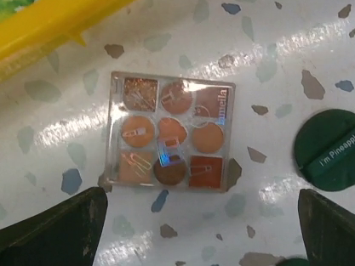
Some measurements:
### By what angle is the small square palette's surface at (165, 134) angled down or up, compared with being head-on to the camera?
2° up

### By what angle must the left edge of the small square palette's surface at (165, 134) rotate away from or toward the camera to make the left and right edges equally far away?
turn it 7° toward the camera

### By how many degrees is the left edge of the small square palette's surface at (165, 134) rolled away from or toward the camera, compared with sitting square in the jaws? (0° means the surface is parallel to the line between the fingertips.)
2° toward the camera

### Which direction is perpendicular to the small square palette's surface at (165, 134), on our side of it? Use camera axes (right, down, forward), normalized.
(-0.08, -0.03, -1.00)

